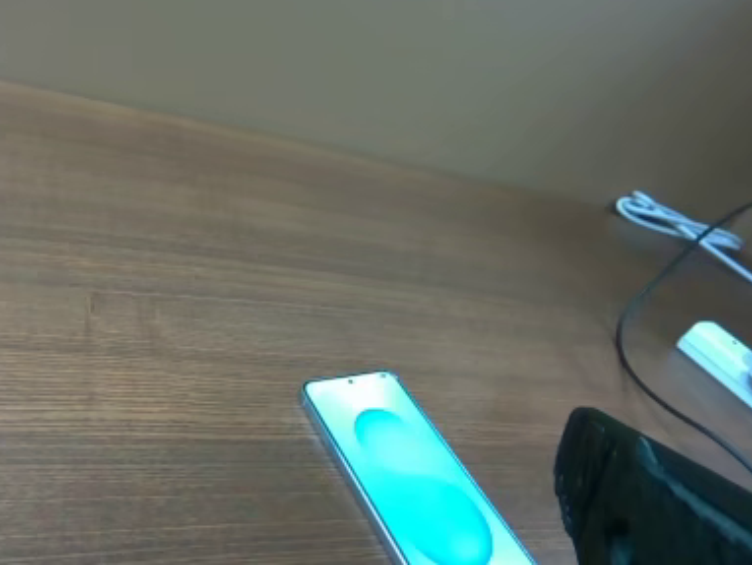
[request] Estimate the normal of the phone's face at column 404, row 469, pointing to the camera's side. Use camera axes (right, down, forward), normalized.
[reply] (0.38, -0.77, -0.52)
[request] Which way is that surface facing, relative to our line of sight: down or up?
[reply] Up.
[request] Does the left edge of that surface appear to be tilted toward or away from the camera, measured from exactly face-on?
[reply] Toward.
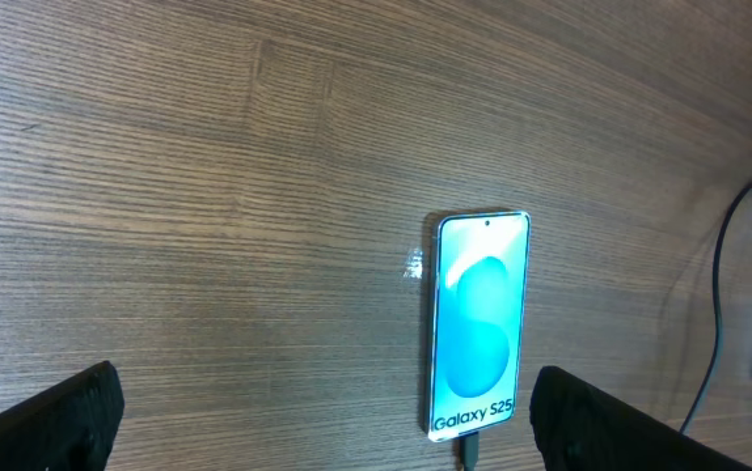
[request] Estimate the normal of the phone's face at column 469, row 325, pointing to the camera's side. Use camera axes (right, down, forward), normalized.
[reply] (0.45, 0.15, -0.88)
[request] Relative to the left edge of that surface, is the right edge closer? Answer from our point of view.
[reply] No.
